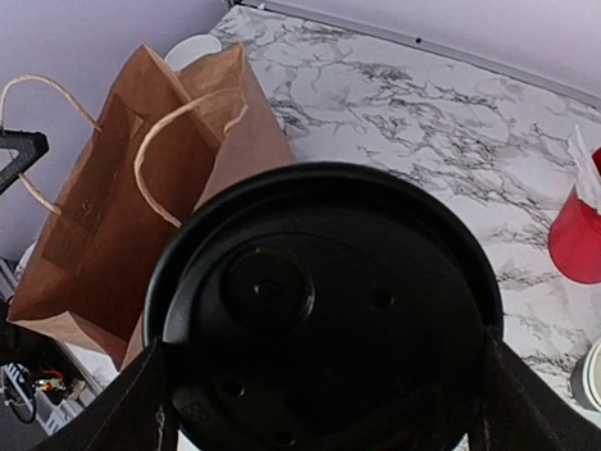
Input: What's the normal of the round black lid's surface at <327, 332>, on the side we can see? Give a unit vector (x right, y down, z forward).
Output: [-0.08, -0.03, -1.00]
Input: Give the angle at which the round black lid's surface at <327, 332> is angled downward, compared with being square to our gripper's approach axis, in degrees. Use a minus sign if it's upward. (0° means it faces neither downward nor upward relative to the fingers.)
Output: -39
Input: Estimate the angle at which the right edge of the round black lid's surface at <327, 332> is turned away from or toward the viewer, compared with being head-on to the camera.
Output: toward by 1 deg
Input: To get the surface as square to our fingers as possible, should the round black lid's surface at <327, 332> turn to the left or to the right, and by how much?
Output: turn it right by 3 deg
